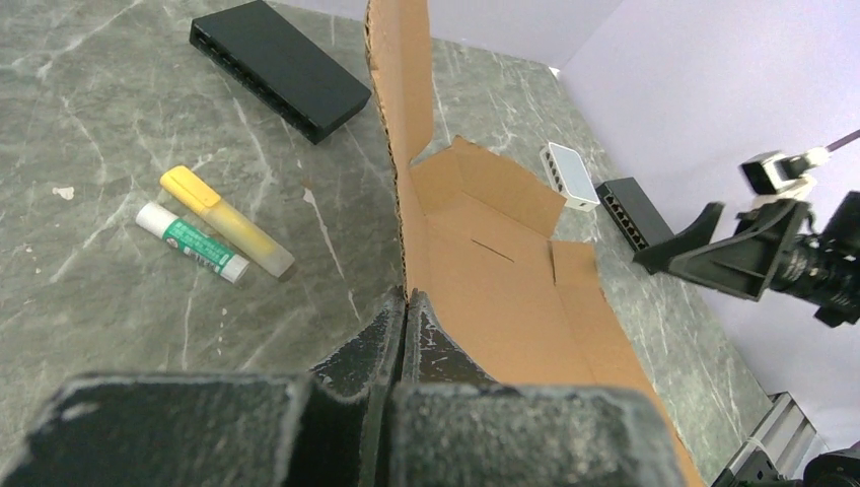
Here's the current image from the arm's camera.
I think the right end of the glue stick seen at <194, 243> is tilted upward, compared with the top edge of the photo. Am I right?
no
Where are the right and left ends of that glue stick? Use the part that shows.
<242, 274> and <141, 209>
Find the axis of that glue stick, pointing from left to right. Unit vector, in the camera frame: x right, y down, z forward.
x=0.80, y=0.57, z=0.17
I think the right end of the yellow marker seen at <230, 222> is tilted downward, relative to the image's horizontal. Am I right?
yes
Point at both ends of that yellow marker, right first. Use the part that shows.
<287, 269> and <167, 170>
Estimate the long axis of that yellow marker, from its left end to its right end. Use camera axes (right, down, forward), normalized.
x=0.74, y=0.65, z=0.14
